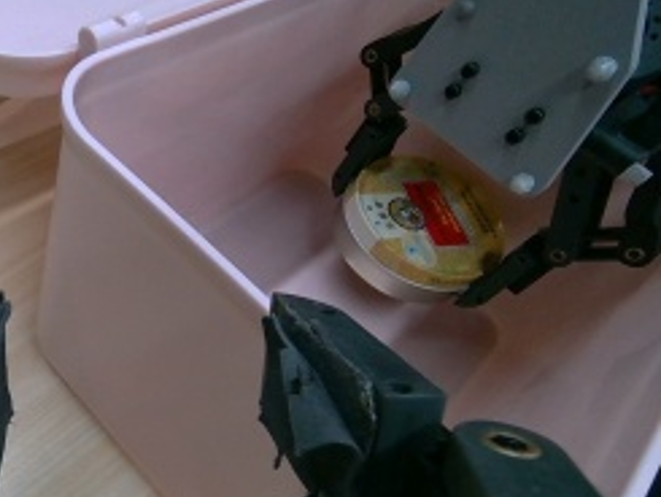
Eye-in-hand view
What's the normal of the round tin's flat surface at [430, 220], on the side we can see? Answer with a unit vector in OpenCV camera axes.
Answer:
[0.41, -0.55, -0.72]
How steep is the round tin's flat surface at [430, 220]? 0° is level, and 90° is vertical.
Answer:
5 deg
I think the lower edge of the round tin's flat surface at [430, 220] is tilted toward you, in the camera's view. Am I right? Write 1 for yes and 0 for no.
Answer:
1
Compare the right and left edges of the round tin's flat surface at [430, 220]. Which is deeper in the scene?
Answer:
Right
